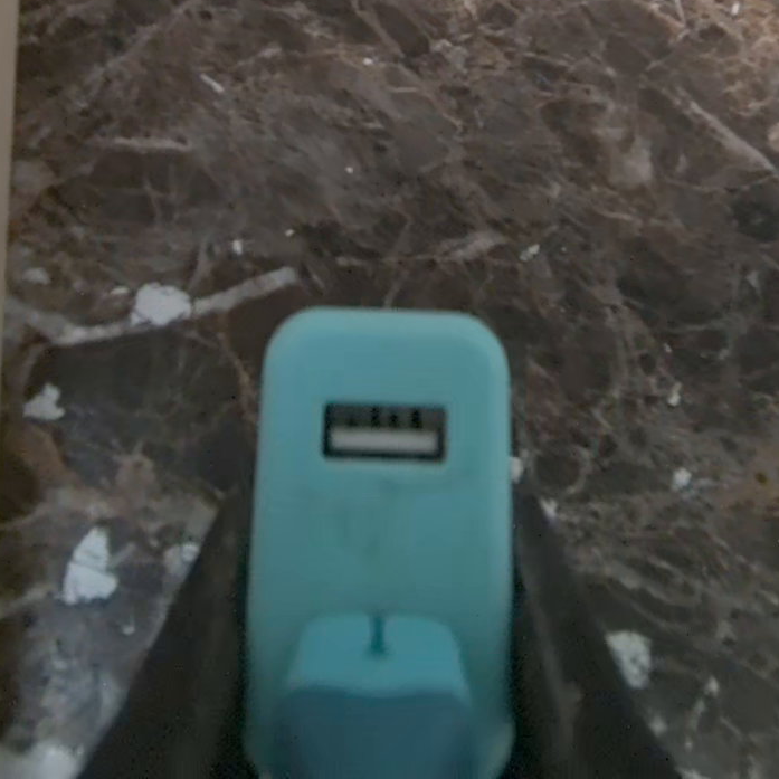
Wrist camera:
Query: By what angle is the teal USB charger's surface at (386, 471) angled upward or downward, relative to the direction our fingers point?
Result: Up by 45°.
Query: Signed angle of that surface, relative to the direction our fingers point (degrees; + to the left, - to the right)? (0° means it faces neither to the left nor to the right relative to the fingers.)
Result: 0
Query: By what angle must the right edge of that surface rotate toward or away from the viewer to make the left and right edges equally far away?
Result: 0°.
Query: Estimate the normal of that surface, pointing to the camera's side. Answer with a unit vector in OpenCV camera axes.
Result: [0.01, 0.02, -1.00]
